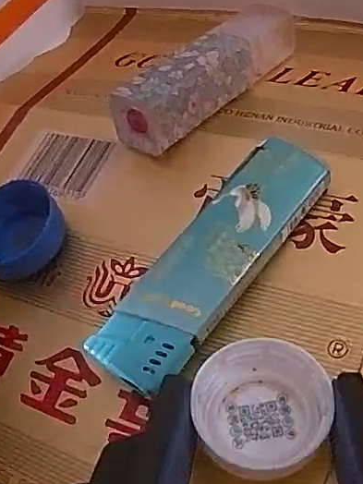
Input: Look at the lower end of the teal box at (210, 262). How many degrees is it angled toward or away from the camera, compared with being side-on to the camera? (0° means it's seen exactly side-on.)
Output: 20 degrees toward
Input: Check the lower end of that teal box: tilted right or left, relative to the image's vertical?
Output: left
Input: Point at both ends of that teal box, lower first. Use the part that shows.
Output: (121, 381) and (301, 145)
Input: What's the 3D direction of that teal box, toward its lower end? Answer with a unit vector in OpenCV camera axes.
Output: x=-0.59, y=0.74, z=-0.32
